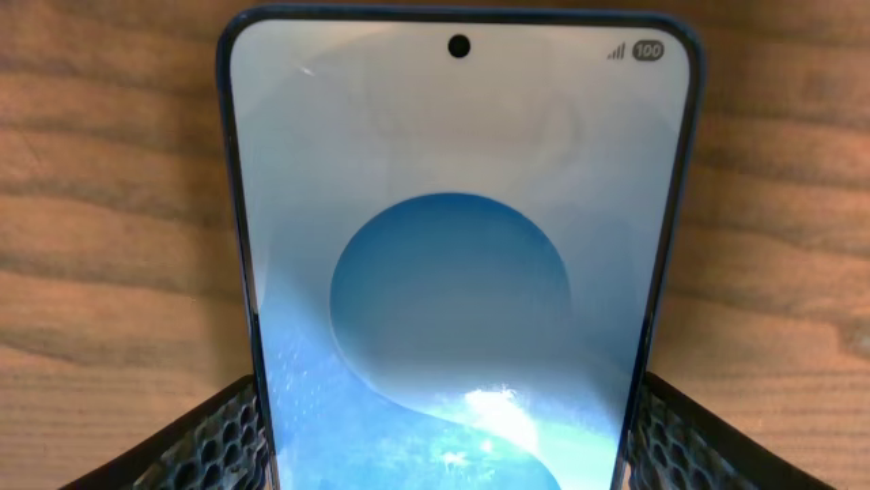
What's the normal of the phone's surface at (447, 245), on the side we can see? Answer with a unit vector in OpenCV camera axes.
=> [-0.02, 0.31, -0.95]
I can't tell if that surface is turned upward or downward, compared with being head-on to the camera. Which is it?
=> downward
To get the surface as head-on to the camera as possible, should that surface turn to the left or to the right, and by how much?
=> 0 degrees
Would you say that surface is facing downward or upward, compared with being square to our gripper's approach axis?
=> upward
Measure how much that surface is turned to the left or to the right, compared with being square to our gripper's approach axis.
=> to the left by 1 degree
